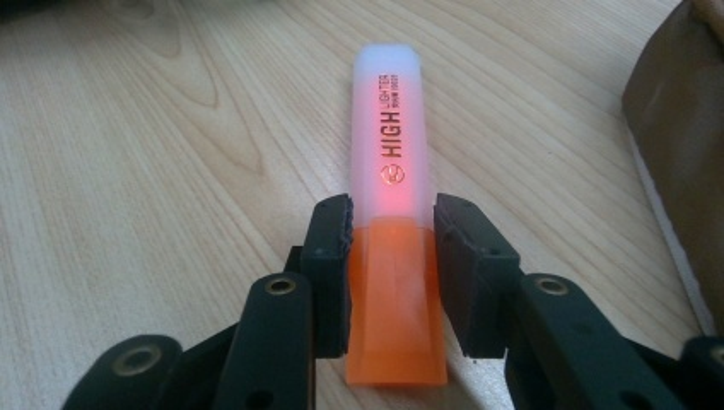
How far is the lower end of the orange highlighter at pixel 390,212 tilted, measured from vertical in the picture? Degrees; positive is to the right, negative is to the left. 1
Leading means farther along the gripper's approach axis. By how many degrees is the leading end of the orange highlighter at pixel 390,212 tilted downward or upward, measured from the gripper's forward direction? 45° up
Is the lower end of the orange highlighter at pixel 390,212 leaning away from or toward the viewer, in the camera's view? Toward
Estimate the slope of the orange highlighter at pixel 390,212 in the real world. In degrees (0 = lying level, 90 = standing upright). 4°
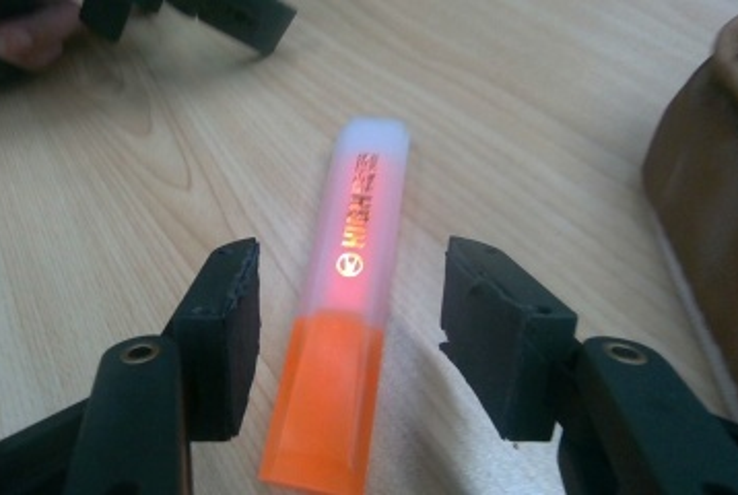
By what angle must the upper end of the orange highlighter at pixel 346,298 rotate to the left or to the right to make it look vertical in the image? Turn it 10° left
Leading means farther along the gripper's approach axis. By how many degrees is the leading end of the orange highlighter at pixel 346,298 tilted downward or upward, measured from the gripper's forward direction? 39° up
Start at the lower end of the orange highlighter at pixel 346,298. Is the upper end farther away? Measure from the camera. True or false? True
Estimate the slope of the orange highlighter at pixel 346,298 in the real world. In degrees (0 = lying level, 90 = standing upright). 2°
